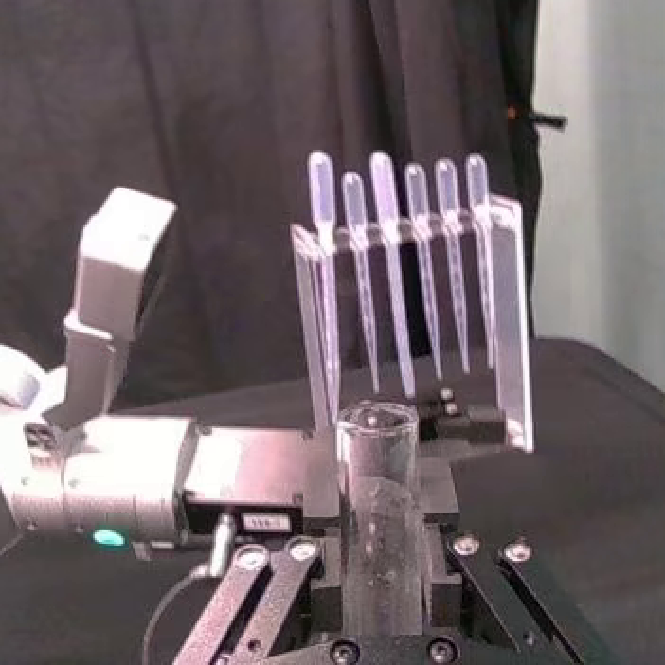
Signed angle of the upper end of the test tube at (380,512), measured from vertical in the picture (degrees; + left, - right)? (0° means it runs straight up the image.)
0
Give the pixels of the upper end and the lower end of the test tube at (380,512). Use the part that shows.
(380,400) and (380,635)
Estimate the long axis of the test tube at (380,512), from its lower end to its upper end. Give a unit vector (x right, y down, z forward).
x=0.01, y=-1.00, z=0.07
